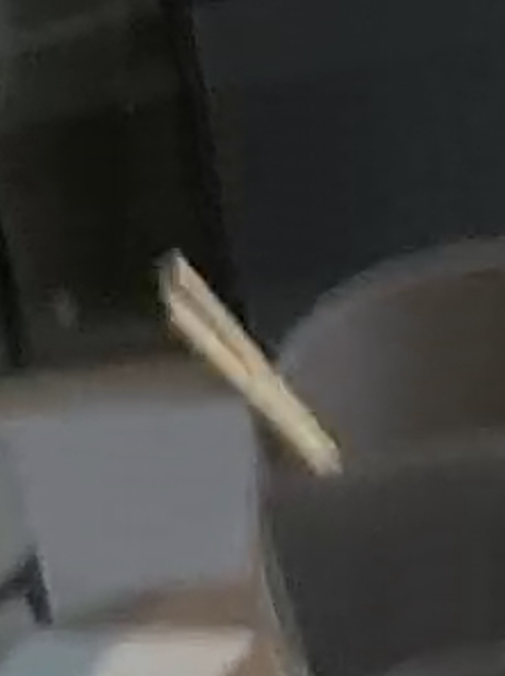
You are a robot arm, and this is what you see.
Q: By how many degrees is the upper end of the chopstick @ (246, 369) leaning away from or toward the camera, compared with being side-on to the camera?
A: 8° toward the camera.
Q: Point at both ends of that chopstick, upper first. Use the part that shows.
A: (154, 267) and (337, 472)
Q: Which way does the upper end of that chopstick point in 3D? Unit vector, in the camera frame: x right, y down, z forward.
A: (-0.65, -0.75, -0.12)
